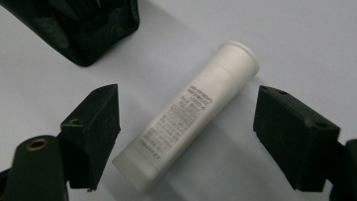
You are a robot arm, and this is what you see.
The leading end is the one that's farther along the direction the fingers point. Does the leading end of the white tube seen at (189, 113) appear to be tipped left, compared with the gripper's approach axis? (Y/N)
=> N
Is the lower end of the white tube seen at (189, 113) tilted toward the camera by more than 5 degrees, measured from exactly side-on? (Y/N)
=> Y
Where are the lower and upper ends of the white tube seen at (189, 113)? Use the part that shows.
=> (127, 180) and (248, 48)
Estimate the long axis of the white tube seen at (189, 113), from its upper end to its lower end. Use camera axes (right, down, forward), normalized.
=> x=-0.66, y=0.68, z=-0.32
